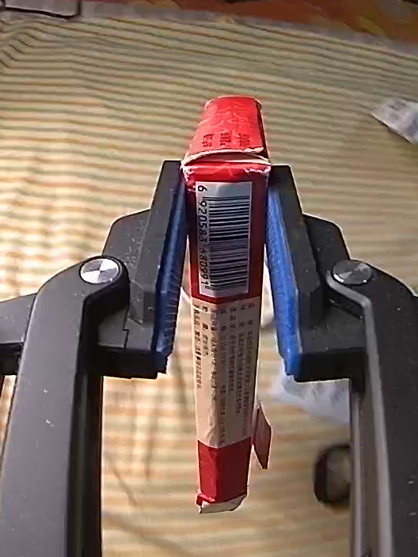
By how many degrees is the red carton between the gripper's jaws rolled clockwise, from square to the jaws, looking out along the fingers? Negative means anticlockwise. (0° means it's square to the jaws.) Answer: 0
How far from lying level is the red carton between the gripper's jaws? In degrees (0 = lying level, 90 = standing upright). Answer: 52 degrees
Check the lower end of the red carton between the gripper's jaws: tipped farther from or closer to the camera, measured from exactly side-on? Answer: farther
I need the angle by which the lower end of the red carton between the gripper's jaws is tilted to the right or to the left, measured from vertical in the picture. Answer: 1 degree left
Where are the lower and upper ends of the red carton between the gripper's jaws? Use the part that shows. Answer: (223,512) and (228,96)
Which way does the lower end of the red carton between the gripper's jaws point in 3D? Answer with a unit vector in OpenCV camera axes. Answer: x=0.00, y=0.85, z=0.53
